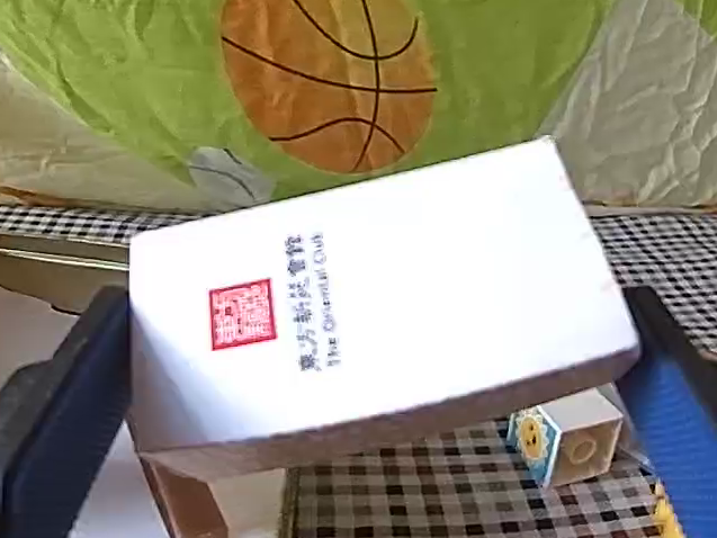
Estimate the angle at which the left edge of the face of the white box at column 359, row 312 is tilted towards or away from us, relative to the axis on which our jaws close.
11° away from us

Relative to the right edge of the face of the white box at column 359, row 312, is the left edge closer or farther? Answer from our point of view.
Farther

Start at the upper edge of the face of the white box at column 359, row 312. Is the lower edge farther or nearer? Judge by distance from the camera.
Nearer

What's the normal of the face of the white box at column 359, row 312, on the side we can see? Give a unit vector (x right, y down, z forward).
x=-0.20, y=-0.40, z=-0.89

